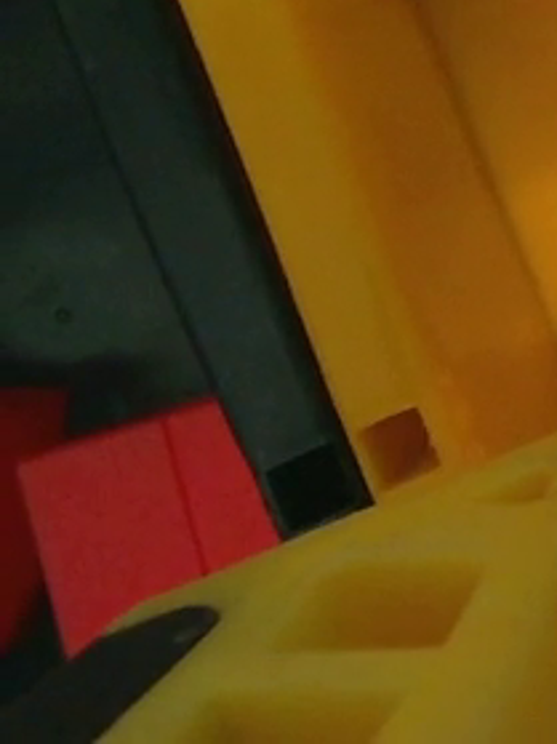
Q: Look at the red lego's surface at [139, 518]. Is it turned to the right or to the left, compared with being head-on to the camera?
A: To the left.
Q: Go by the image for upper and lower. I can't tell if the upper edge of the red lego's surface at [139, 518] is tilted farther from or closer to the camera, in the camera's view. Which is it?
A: Closer to the camera.
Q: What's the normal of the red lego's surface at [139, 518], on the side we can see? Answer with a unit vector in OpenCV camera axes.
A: [-0.33, 0.15, -0.93]
